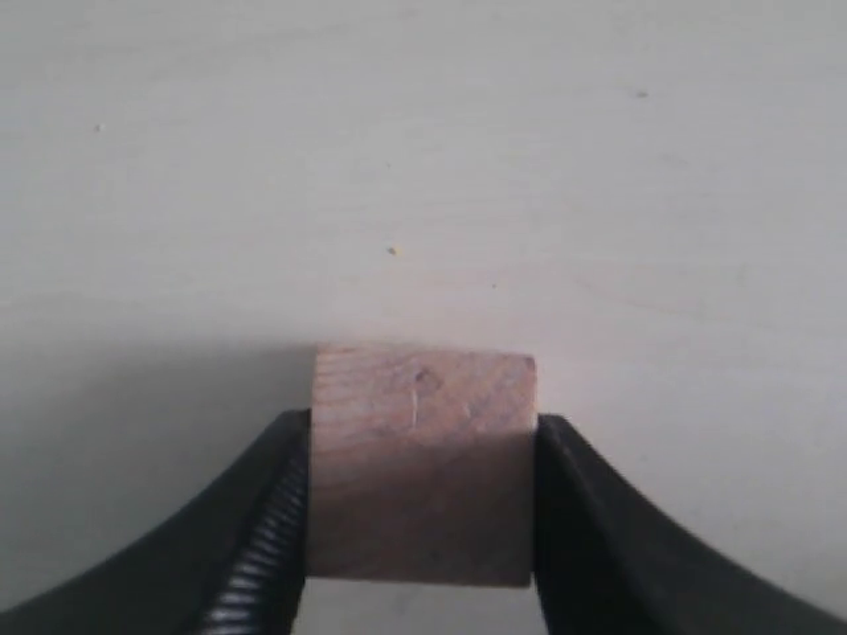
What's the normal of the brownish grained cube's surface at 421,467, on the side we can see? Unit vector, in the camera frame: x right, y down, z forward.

(0.02, -0.06, -1.00)

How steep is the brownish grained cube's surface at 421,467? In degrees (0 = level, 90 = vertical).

3 deg

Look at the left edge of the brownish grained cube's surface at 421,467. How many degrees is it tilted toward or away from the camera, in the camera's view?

toward by 1 deg

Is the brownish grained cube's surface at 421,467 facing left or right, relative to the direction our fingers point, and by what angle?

right by 1 deg

